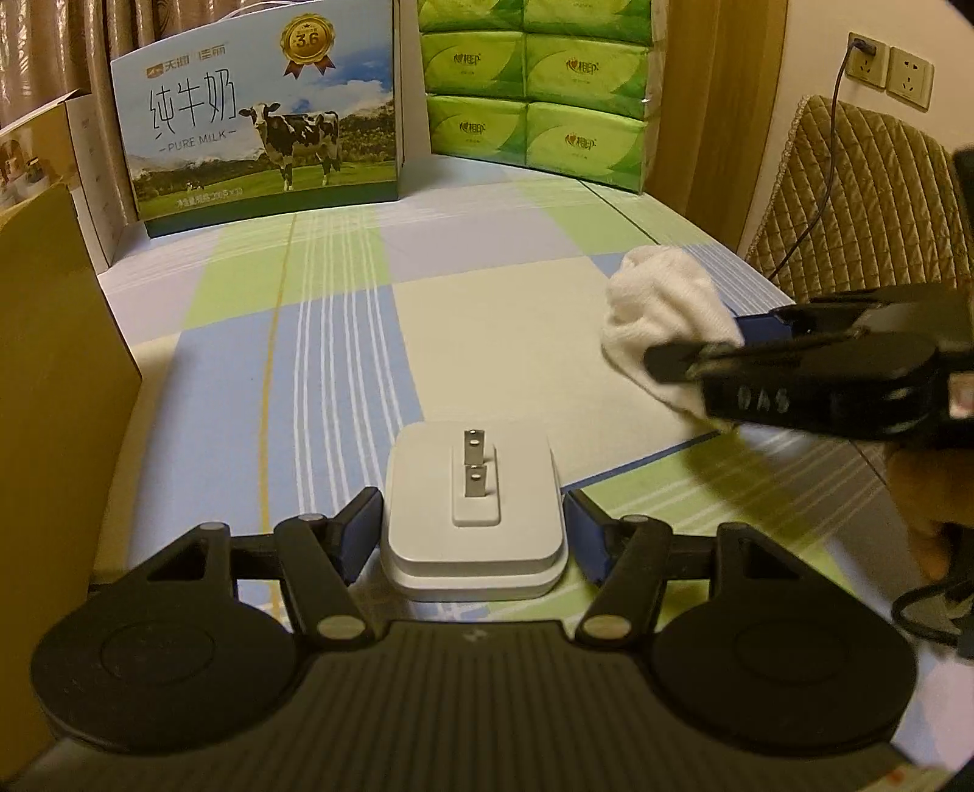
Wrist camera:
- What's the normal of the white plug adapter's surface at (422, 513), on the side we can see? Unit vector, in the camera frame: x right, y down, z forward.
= x=0.06, y=-0.67, z=-0.74
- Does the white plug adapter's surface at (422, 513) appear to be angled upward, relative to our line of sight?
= Yes.
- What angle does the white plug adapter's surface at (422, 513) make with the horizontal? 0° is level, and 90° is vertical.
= 3°.
